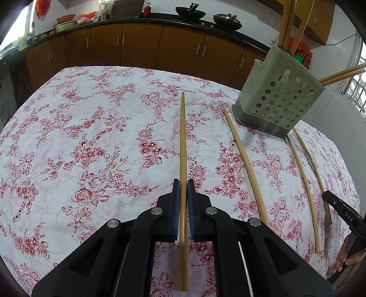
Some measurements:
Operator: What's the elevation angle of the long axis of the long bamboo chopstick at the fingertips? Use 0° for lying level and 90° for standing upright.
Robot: 0 degrees.
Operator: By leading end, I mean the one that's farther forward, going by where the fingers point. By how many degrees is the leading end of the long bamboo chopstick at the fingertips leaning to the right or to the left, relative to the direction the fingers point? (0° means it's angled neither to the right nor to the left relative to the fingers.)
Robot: 0 degrees.
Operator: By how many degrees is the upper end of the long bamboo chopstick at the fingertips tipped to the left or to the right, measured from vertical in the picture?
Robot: 0 degrees.
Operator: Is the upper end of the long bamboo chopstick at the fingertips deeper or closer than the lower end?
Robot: Deeper.
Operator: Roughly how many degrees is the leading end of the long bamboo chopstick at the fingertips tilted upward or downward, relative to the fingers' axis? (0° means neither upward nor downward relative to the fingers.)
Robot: 36 degrees up.
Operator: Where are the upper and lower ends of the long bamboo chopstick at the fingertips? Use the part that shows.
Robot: (182, 91) and (184, 291)
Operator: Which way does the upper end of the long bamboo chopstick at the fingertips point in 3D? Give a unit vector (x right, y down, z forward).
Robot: x=0.00, y=-0.78, z=0.62
